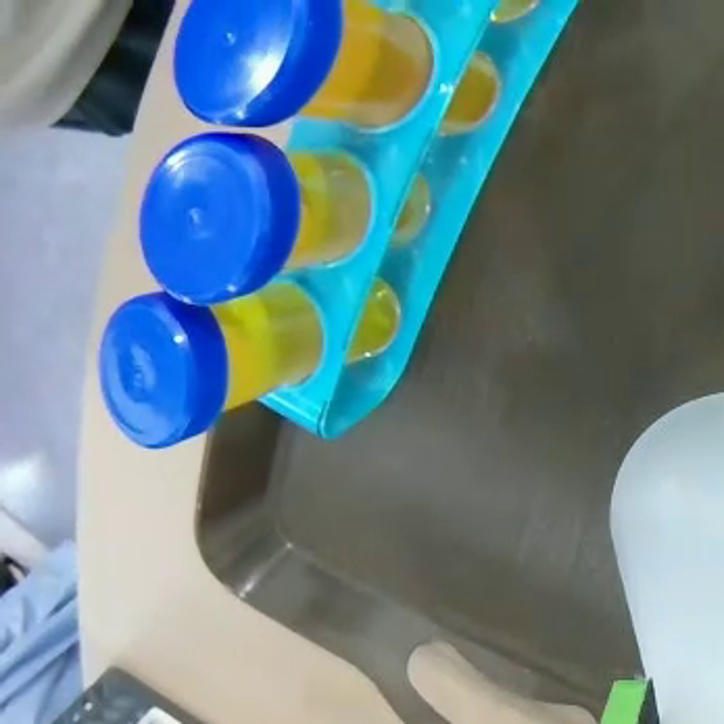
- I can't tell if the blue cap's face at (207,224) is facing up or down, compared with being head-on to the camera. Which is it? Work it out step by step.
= Normal (right, down, forward): x=-0.40, y=0.27, z=-0.87
Result: Down
